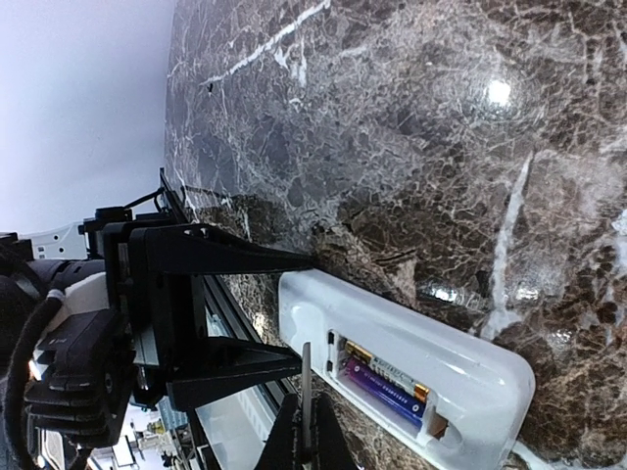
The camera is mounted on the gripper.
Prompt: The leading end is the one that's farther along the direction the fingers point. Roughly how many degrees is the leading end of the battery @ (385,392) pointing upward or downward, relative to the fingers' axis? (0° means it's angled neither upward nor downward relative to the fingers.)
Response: down by 15 degrees

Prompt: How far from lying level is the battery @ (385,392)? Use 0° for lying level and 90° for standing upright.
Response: 1 degree

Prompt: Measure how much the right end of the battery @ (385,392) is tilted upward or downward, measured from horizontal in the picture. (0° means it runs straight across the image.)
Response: down by 34 degrees

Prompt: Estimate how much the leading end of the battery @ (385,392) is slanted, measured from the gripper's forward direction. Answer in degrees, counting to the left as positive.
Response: 32

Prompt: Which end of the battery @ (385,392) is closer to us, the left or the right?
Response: right

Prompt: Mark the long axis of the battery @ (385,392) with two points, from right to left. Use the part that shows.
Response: (426,419) and (345,364)

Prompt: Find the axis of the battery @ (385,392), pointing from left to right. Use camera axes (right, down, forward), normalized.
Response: (0.54, 0.15, -0.83)

